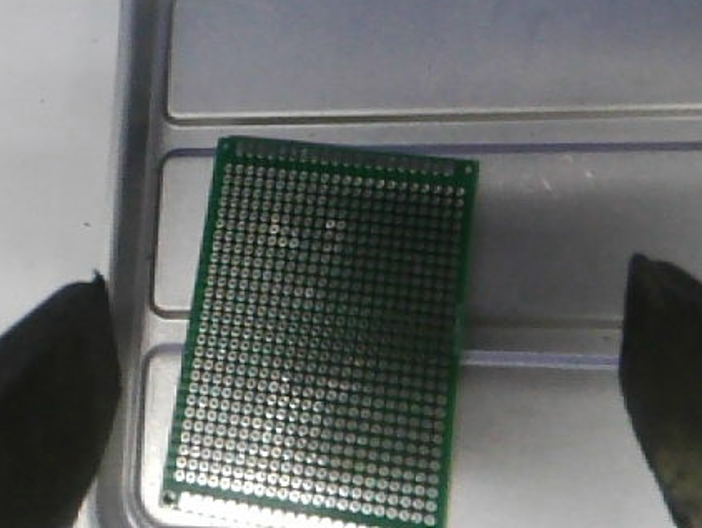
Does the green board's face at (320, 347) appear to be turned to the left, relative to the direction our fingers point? Yes
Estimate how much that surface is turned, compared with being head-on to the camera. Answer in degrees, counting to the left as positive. 12
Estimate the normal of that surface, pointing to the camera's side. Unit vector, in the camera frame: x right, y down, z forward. x=-0.18, y=-0.03, z=-0.98
